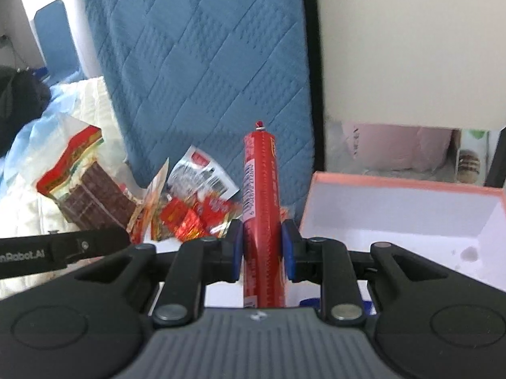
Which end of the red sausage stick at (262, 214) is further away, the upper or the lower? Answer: upper
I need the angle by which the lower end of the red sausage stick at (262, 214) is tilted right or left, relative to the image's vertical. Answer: right by 2 degrees
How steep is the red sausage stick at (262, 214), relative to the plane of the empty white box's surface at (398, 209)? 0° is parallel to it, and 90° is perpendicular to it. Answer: 72 degrees
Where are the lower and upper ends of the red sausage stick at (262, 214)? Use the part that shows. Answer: (265, 307) and (259, 120)
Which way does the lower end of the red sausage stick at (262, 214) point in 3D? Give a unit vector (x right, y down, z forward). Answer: [0.01, 0.80, -0.60]
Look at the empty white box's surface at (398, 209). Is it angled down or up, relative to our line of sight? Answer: down
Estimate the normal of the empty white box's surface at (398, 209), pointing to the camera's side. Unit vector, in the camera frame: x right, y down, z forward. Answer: [-0.25, 0.66, -0.70]
